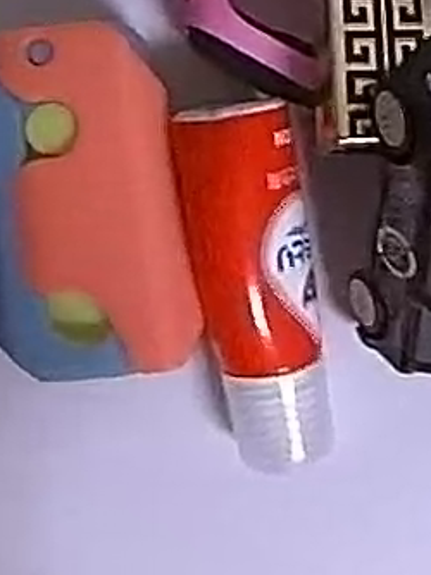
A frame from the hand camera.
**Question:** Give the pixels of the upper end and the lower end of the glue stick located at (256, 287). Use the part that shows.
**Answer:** (226, 104) and (286, 468)

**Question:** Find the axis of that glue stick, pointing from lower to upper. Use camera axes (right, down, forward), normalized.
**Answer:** (-0.15, -0.95, -0.29)

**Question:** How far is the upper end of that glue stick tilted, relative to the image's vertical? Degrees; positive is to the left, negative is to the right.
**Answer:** 9

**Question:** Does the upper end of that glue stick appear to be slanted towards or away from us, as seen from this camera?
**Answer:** Towards us

